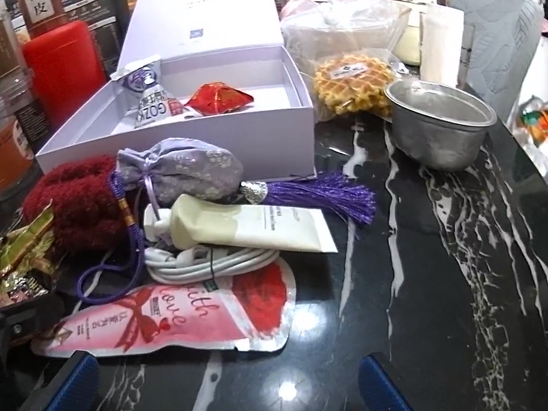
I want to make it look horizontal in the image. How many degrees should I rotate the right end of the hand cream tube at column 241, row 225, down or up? turn it 5 degrees up
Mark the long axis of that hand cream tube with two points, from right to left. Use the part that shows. column 338, row 235 and column 144, row 218
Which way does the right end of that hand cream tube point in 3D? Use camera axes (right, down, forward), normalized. [0.99, 0.09, 0.12]
